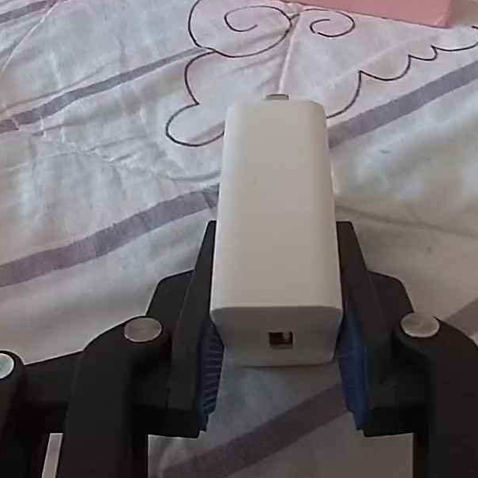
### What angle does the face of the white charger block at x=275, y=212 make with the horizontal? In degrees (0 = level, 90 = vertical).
2°.

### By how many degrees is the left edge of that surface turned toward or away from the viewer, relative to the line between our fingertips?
Away from the viewer by 4°.

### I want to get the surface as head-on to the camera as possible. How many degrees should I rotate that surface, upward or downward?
Turn it downward by 31°.

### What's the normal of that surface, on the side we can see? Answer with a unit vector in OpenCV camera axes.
[-0.12, -0.47, -0.87]

